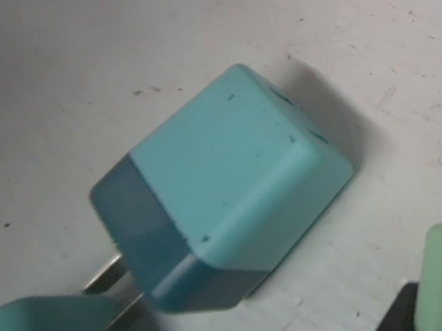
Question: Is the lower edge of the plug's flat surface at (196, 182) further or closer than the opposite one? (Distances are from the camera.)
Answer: Closer.

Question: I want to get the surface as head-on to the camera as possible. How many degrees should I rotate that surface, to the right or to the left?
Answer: Turn it 41° right.

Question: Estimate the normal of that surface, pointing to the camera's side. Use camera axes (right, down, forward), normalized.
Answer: (-0.61, -0.27, -0.74)

